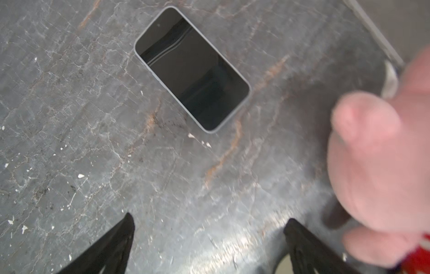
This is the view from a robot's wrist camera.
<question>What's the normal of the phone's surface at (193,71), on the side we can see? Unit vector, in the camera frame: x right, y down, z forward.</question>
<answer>(-0.08, -0.04, -1.00)</answer>
